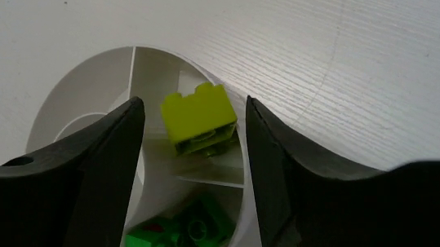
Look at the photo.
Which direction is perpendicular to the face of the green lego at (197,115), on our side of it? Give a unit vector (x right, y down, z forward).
x=0.06, y=-0.17, z=-0.98
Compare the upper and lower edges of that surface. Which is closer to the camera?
Lower.
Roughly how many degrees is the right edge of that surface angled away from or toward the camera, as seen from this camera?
0 deg.
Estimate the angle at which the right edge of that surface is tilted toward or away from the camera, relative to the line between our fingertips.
Away by 1 deg.
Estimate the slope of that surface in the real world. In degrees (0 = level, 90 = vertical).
22 deg.
